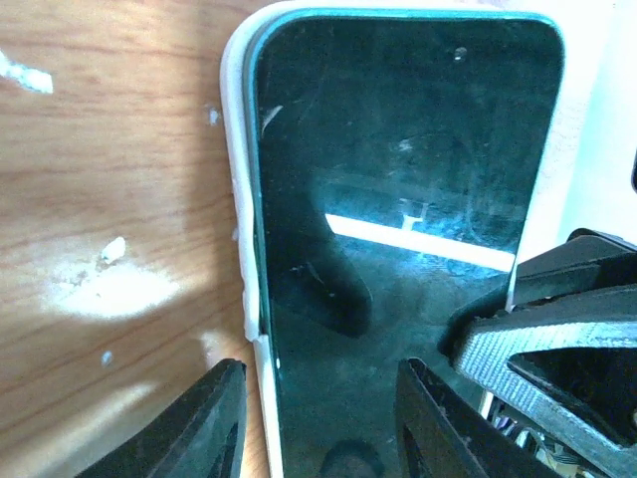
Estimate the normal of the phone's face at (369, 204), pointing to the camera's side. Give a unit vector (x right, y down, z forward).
[0.32, 0.37, -0.87]
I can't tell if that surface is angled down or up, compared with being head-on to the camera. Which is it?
down
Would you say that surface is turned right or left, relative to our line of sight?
right
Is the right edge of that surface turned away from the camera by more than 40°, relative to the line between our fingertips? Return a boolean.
false
